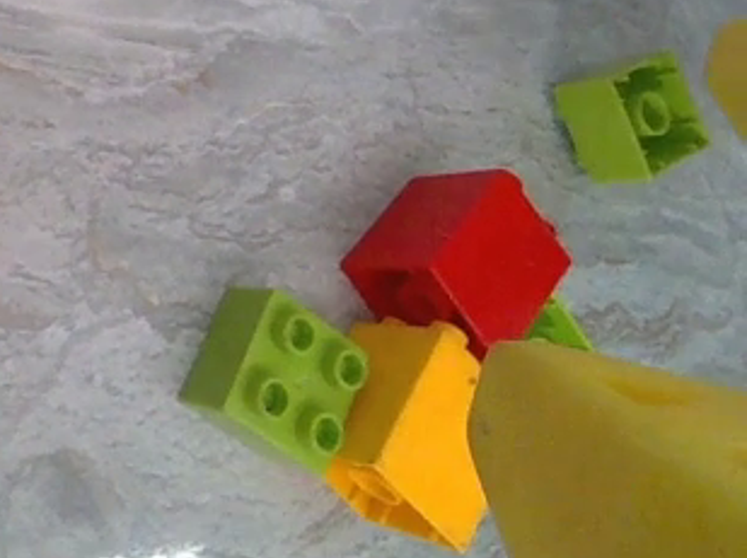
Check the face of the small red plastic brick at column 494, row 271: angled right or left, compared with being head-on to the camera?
Right.
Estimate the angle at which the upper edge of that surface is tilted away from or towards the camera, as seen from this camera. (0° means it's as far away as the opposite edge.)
3 degrees away from the camera.
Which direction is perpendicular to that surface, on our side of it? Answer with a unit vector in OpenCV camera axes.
x=0.68, y=-0.01, z=-0.74
